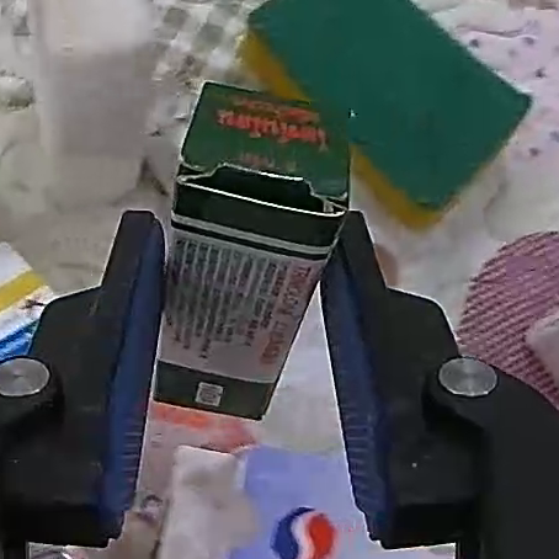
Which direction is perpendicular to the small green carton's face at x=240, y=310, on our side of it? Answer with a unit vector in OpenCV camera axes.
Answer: (-0.09, 0.79, -0.61)
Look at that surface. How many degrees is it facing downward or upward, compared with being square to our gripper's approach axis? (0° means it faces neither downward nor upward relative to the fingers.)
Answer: 20° downward.
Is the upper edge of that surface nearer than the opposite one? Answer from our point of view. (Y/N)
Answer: Y
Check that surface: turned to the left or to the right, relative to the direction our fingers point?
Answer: To the left.
